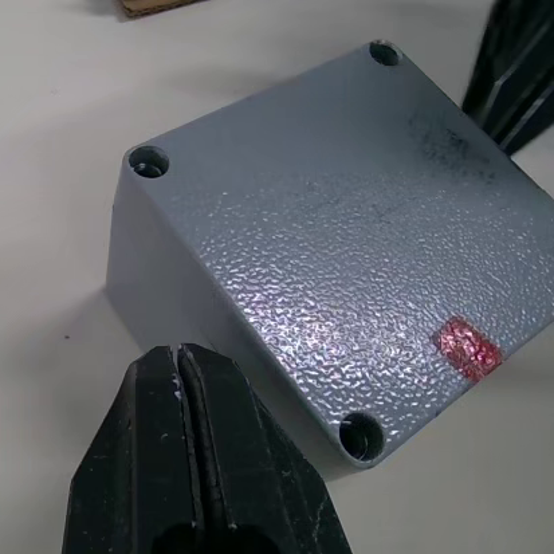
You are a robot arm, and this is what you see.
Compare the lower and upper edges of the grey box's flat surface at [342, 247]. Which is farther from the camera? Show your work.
Normal (right, down, forward): (0.36, -0.45, -0.82)
Result: The upper edge.
